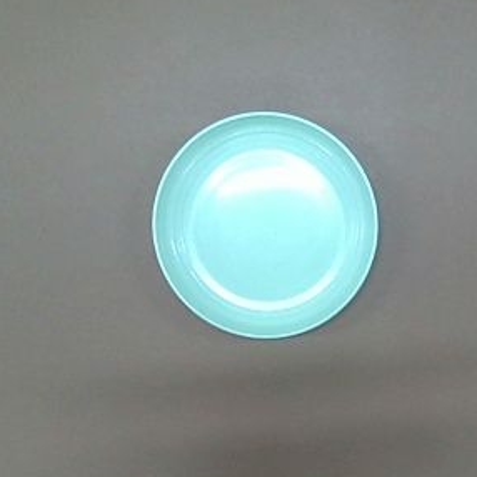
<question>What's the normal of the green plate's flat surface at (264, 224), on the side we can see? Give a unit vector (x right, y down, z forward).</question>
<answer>x=-0.09, y=0.02, z=-1.00</answer>
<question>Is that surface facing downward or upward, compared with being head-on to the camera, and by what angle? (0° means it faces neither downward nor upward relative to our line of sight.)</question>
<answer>0°</answer>
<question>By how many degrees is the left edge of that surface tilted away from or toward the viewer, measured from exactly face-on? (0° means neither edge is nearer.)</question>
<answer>3° away from the viewer</answer>
